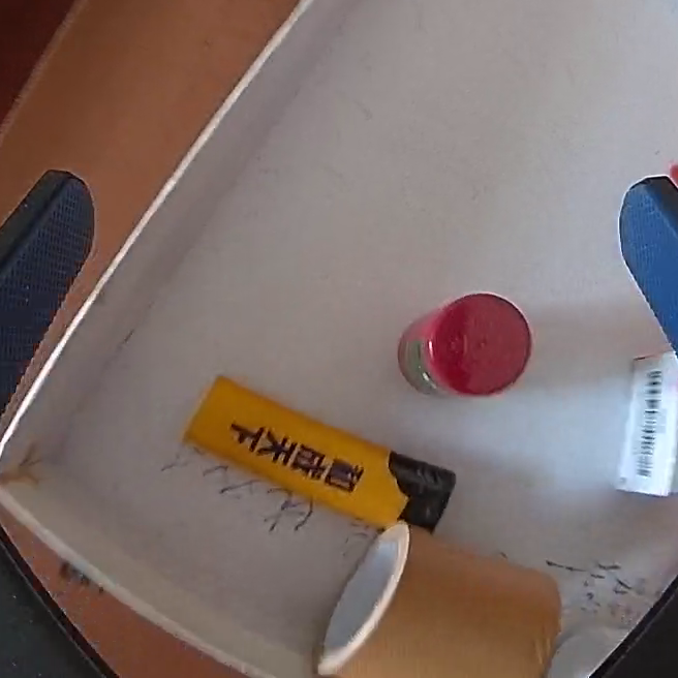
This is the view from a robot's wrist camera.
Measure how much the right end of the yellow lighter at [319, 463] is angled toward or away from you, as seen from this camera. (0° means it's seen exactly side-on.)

8 degrees away from me

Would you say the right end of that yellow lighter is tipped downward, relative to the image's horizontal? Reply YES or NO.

YES

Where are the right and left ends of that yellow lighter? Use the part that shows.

[444, 509] and [198, 405]

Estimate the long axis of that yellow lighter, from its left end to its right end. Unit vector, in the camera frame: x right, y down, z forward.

x=0.90, y=0.43, z=0.07

